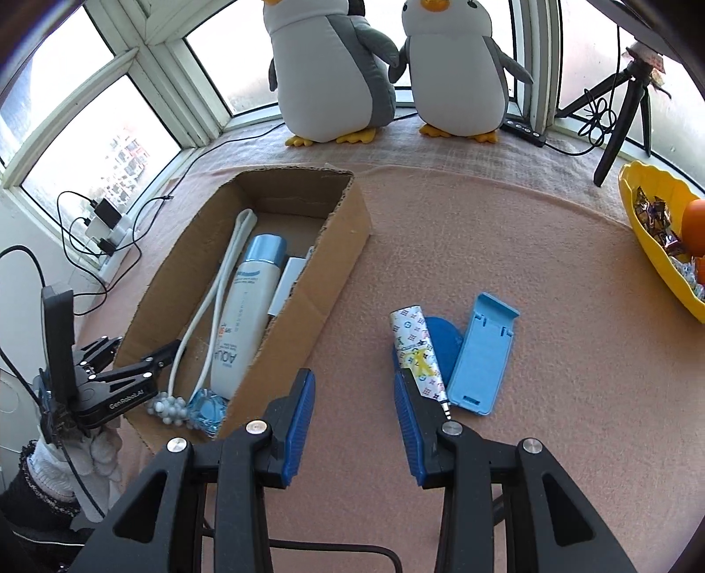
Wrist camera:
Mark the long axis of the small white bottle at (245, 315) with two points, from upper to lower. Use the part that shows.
(276, 235) and (221, 397)
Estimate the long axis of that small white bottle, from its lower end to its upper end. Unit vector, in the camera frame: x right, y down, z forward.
x=0.24, y=-0.90, z=0.37
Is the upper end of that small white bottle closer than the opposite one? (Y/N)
N
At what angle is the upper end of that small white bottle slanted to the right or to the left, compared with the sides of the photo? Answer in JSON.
{"direction": "right", "degrees": 19}
